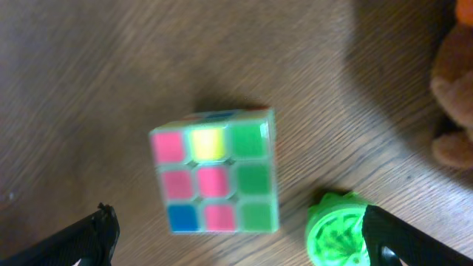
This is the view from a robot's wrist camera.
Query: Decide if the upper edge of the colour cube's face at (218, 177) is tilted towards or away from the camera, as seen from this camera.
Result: towards
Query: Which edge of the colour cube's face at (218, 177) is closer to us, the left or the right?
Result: right
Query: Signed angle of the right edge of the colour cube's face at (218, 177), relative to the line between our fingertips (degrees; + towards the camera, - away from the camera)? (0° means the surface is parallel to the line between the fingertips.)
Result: 10
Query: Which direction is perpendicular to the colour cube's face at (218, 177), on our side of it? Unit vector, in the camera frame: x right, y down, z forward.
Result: [-0.17, 0.21, -0.96]
